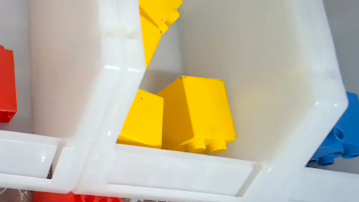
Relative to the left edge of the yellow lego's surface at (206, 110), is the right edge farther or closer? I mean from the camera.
Farther
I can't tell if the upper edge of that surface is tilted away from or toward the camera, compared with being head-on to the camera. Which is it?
Away from the camera
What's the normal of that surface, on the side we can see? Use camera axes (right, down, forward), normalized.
x=0.62, y=-0.41, z=-0.67
